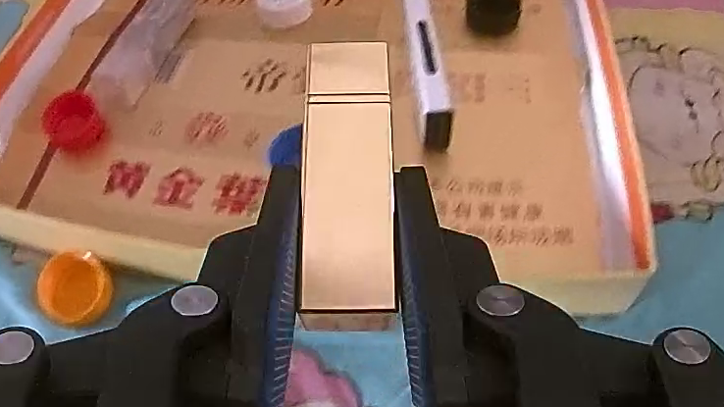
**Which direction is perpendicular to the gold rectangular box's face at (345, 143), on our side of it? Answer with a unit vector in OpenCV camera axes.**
(0.02, -0.36, -0.93)

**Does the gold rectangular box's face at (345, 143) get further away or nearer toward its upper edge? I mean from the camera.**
further away

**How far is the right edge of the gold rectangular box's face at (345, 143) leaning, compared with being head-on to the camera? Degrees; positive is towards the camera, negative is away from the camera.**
0

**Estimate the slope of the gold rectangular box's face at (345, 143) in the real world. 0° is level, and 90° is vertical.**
14°

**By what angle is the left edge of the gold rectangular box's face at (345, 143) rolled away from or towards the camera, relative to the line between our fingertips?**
0°

